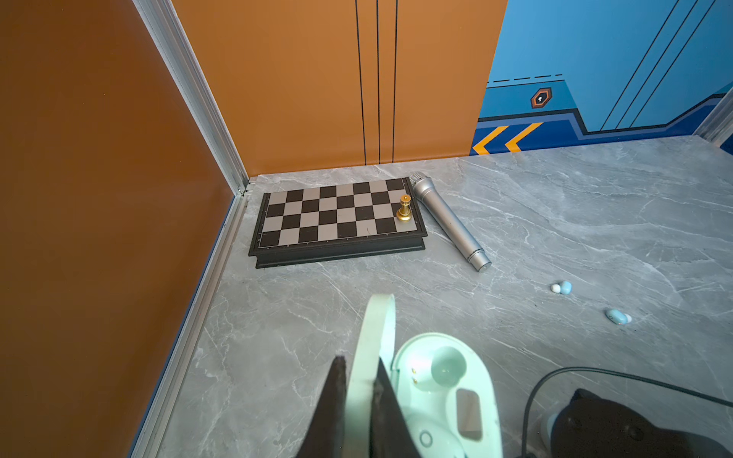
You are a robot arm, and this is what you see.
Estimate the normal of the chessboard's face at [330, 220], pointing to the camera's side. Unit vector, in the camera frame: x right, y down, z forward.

(-0.06, -0.67, -0.74)

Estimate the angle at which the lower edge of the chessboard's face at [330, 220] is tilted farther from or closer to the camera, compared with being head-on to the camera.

Closer by 44 degrees

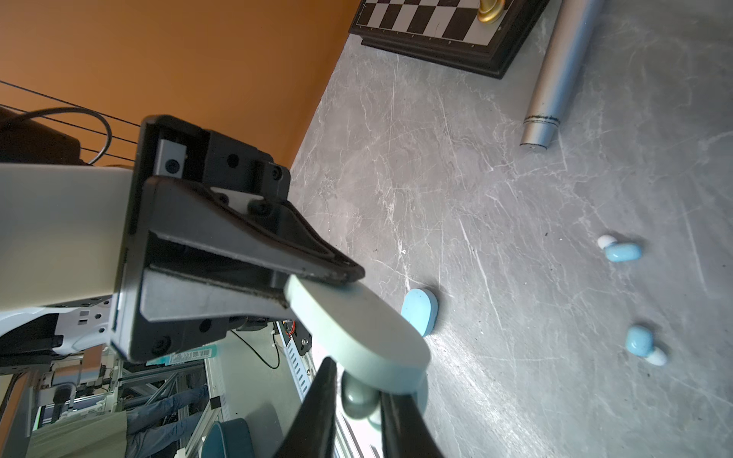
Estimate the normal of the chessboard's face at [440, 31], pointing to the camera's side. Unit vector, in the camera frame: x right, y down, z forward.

(-0.69, -0.12, -0.72)

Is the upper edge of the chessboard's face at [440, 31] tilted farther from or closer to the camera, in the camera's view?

Farther

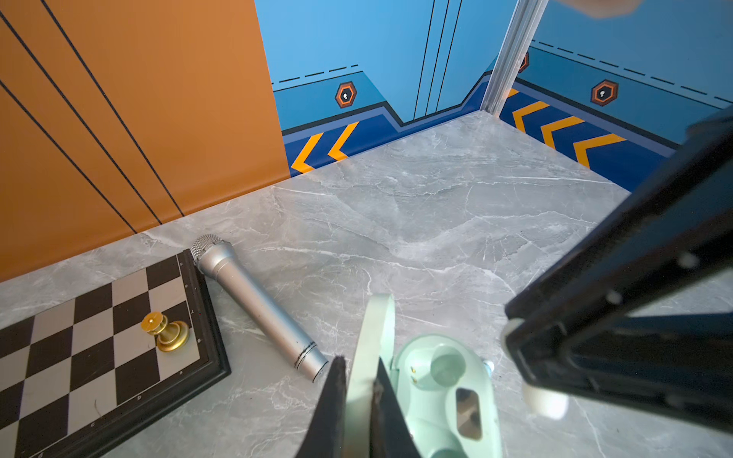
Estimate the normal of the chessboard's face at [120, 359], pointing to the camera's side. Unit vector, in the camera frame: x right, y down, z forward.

(0.05, -0.64, -0.76)

